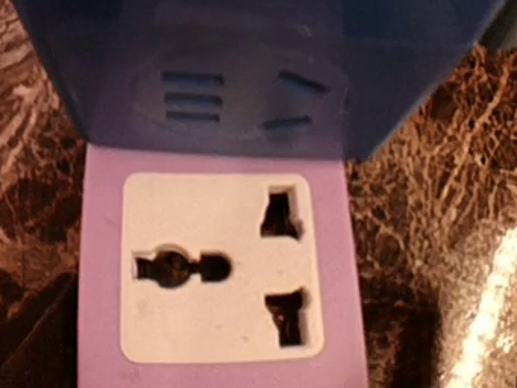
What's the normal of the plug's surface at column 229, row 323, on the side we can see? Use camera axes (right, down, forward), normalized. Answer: x=0.13, y=-0.28, z=-0.95
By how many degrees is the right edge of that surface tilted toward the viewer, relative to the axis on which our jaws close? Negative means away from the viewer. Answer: -9
